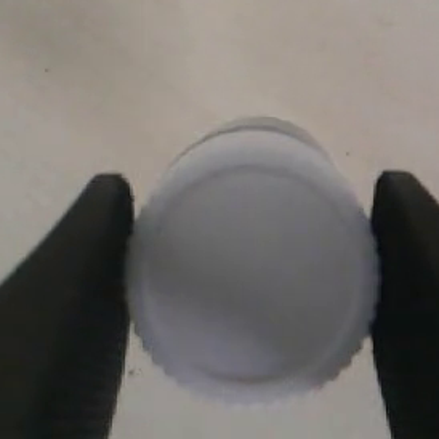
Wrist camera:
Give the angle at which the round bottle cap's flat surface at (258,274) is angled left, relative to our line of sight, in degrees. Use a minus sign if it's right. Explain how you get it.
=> Normal (right, down, forward): (-0.04, 0.33, -0.94)
Result: 0
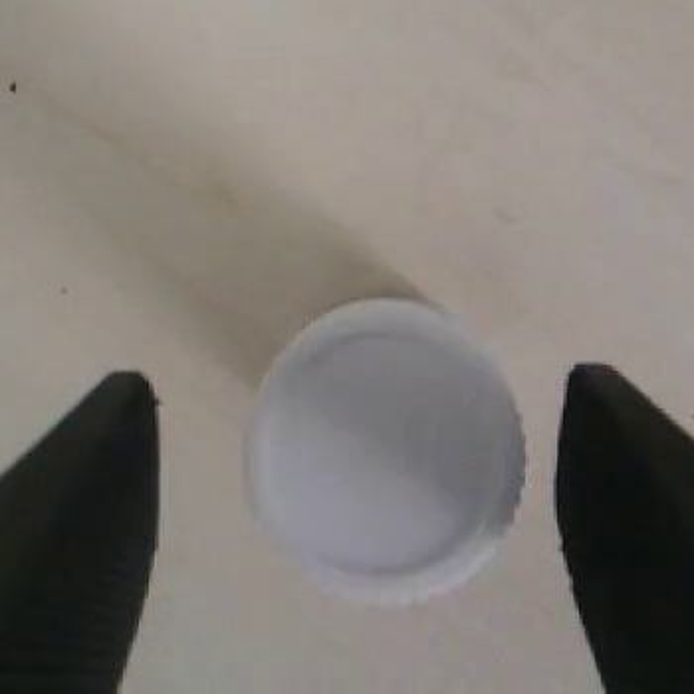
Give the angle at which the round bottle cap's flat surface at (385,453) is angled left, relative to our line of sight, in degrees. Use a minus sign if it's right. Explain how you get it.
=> Normal (right, down, forward): (-0.15, 0.02, -0.99)
Result: 6
